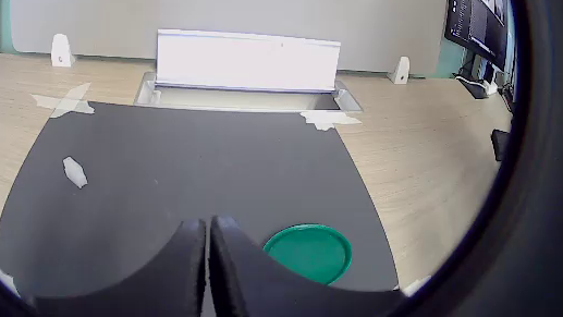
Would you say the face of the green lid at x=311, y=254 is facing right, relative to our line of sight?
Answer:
Yes
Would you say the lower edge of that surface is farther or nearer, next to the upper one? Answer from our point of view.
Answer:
Nearer
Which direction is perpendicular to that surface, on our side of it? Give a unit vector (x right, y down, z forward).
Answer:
(0.16, -0.74, -0.65)
